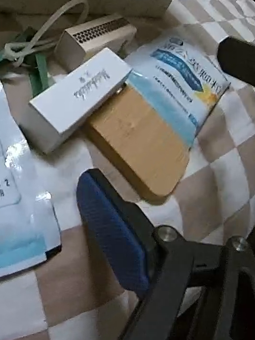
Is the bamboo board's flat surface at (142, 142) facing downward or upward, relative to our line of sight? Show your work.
Normal (right, down, forward): (0.54, -0.36, -0.76)
Result: upward
